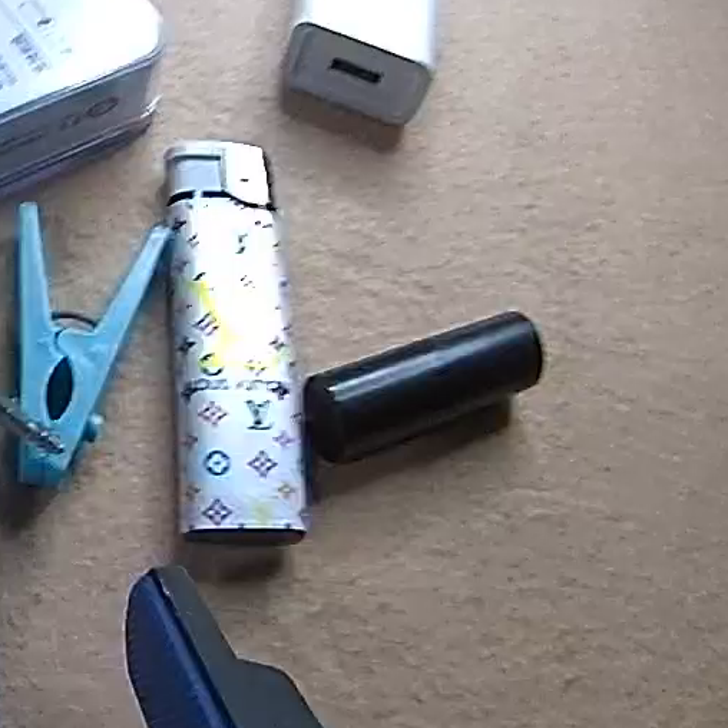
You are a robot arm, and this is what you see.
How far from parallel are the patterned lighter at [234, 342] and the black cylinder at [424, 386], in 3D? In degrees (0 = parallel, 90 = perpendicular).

70 deg

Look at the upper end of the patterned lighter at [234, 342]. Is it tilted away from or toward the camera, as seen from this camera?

away from the camera

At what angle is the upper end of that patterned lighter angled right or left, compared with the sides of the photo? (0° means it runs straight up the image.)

left by 4 deg

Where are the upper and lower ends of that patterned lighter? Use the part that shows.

[214, 141] and [242, 543]

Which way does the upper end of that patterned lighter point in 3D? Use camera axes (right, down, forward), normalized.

x=-0.12, y=-0.91, z=0.39

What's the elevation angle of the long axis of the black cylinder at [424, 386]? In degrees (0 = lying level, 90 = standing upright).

1 deg

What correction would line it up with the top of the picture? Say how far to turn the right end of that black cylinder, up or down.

turn it down by 21 deg

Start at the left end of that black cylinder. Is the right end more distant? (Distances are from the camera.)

yep

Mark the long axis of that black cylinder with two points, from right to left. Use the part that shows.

[540, 339] and [305, 430]

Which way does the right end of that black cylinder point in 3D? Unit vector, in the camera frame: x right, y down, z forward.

x=0.84, y=-0.28, z=0.46

